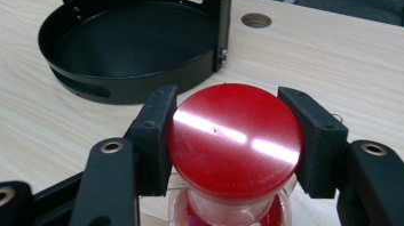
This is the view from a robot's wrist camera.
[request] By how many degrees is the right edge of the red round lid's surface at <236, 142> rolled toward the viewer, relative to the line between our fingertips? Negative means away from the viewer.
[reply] 2
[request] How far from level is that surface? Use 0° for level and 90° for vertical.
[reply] 2 degrees
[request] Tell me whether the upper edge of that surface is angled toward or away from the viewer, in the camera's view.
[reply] away
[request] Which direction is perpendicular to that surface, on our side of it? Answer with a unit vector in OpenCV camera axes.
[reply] (-0.03, -0.62, -0.79)
